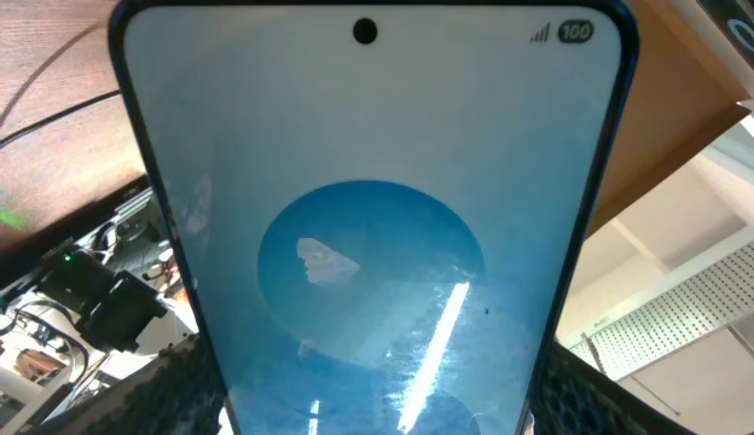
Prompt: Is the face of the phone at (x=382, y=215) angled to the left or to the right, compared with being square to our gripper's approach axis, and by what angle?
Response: Left by 1°.

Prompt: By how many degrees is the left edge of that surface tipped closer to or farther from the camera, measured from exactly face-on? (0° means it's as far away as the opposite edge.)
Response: Farther by 3°.

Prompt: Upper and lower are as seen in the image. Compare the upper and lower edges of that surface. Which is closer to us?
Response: Upper.

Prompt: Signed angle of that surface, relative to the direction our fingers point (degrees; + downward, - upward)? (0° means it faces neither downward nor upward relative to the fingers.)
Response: 2

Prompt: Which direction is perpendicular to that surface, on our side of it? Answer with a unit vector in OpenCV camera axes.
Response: x=-0.05, y=0.47, z=-0.88

